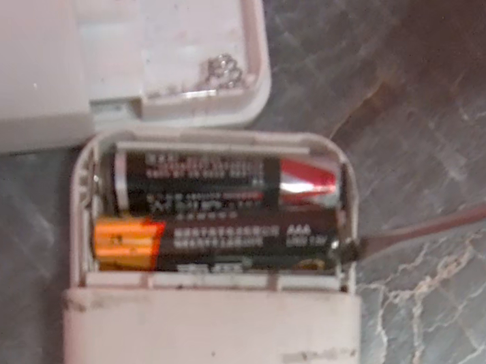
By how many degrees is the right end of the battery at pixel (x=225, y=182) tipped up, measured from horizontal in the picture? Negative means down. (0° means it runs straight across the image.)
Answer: 1
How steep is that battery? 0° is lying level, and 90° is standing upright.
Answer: 6°
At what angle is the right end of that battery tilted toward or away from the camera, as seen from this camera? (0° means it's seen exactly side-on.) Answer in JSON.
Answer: {"direction": "away", "degrees": 4}
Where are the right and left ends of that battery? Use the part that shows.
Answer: (x=341, y=180) and (x=112, y=184)
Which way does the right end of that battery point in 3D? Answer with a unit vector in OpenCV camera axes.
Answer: x=0.99, y=0.00, z=0.10
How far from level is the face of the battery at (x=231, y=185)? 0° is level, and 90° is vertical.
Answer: 6°
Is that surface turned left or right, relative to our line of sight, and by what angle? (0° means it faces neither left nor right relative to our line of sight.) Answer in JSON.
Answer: {"direction": "right", "degrees": 5}
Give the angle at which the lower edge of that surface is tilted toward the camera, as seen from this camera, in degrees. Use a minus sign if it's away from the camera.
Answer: 21
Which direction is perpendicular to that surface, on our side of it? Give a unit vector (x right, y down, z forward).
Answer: x=0.10, y=-0.36, z=-0.93
